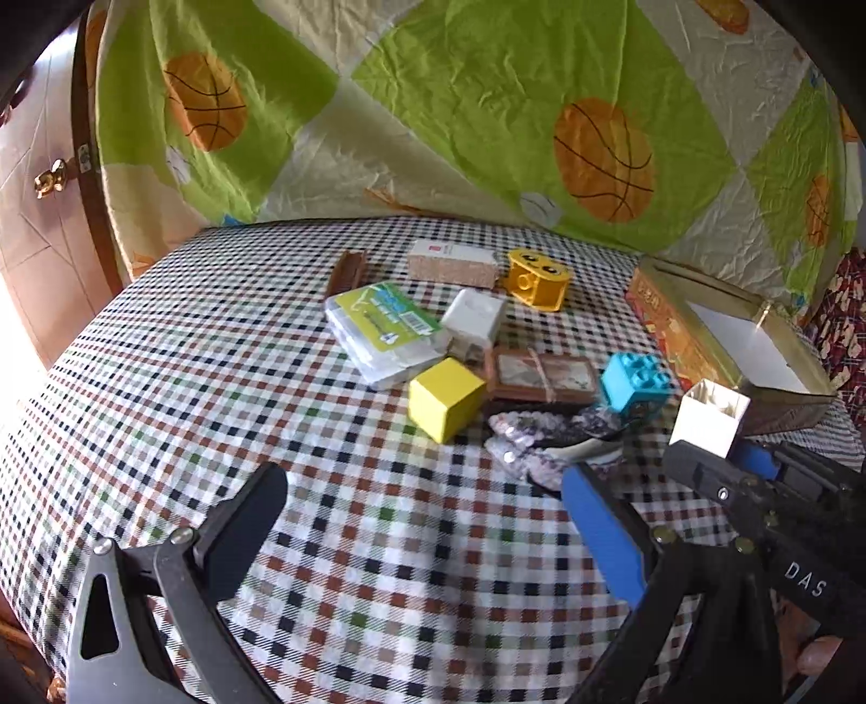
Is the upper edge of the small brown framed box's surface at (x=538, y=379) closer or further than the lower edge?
further
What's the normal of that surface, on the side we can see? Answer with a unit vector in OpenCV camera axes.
x=0.06, y=-0.76, z=-0.65
